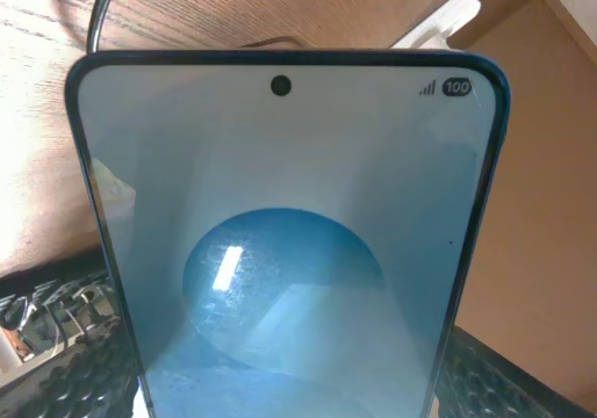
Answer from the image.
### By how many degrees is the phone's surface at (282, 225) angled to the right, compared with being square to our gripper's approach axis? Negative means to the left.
-2

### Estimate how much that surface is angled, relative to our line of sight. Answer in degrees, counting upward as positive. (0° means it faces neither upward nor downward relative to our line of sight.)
-26

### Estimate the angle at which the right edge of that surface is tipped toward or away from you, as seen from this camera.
toward me by 4°

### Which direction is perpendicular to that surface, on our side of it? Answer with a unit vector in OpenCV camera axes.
(-0.03, 0.40, -0.92)

